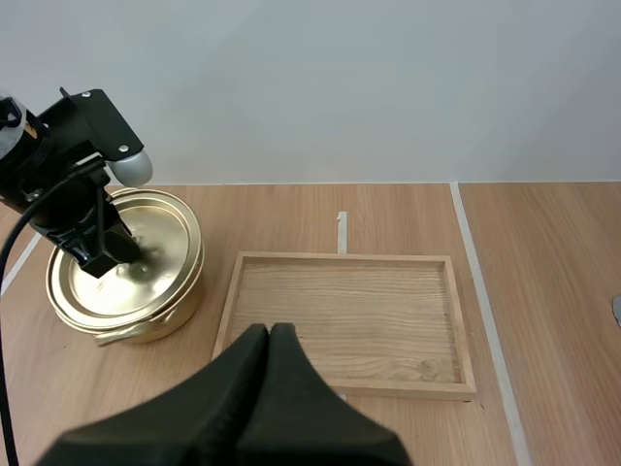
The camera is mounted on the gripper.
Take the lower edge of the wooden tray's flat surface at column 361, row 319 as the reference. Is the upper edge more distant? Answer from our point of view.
Yes

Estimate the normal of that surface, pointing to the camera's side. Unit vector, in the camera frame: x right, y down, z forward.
(-0.08, -0.64, -0.77)

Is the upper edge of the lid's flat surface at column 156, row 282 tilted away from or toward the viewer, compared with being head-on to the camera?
Away from the viewer

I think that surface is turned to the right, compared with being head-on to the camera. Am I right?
No

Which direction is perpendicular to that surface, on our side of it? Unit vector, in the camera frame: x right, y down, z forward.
(-0.08, -0.63, -0.77)

